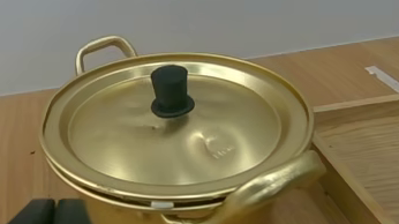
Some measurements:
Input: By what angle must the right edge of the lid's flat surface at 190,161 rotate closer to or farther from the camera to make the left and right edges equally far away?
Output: Turn it 1 deg farther from the camera.
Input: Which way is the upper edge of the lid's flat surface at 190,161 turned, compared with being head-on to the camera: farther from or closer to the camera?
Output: Farther from the camera.
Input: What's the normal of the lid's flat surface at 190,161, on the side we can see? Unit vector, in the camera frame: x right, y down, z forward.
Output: [-0.01, -0.84, -0.53]
